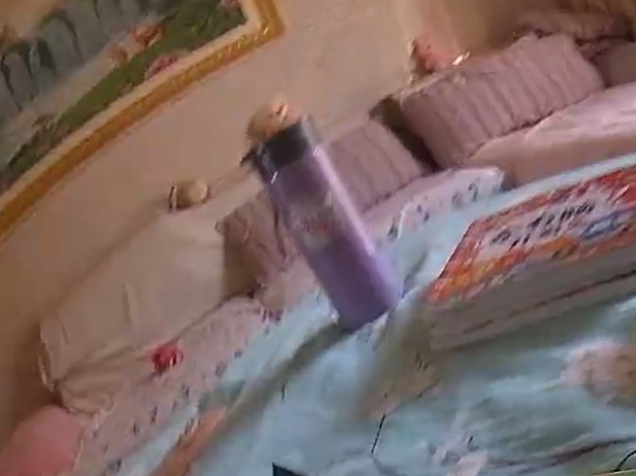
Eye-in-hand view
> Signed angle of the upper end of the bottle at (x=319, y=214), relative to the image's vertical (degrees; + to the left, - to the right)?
29
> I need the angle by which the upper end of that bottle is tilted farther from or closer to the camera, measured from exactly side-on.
0°.
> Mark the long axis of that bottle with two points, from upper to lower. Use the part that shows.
(x=263, y=111) and (x=379, y=317)
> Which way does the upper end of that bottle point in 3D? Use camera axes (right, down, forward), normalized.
[-0.53, -0.85, -0.03]
